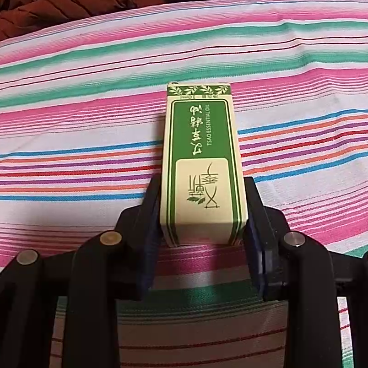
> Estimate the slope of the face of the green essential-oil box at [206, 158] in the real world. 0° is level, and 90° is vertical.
3 degrees
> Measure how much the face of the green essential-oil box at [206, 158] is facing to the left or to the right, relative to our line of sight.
0 degrees
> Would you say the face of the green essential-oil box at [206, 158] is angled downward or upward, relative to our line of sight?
Up
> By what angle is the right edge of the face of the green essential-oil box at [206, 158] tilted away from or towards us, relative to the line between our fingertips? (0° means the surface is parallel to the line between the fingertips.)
Towards by 1 degree
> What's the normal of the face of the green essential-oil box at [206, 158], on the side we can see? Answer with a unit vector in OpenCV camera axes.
(-0.06, -0.47, -0.88)
